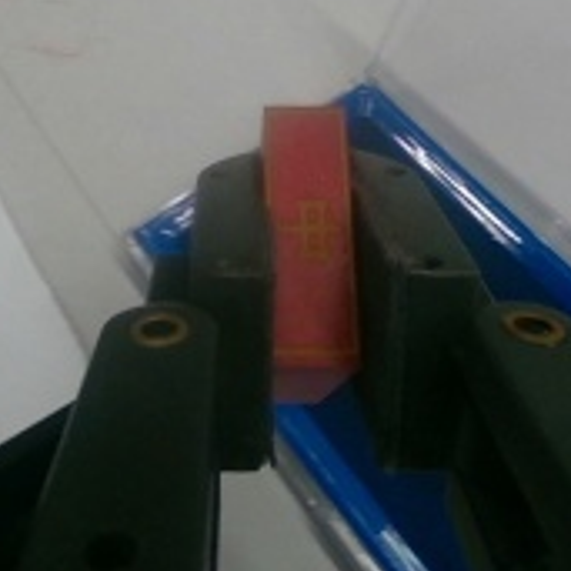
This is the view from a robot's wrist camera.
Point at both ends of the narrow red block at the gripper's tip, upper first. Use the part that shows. x=299, y=106 and x=318, y=402
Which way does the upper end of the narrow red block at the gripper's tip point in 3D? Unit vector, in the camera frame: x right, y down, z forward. (-0.04, -0.94, 0.33)
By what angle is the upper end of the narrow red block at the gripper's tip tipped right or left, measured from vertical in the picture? 4° left.
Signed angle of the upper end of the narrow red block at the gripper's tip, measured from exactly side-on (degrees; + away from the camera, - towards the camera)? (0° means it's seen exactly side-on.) 23
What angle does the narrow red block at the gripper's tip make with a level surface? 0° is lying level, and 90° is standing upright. 4°.
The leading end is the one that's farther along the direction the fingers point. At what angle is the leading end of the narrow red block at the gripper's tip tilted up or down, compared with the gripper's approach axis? 44° up.
